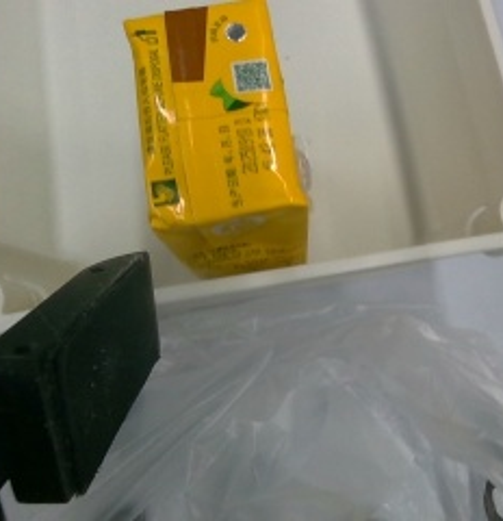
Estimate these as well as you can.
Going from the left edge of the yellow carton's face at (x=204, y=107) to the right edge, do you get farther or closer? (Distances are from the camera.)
Closer.
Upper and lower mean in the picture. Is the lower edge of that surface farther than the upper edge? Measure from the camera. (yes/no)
No.
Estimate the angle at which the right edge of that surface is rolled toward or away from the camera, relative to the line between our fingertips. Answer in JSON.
{"direction": "away", "degrees": 1}
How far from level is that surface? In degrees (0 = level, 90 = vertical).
3°.
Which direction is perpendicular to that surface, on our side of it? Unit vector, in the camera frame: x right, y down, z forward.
x=-0.13, y=-0.22, z=-0.97
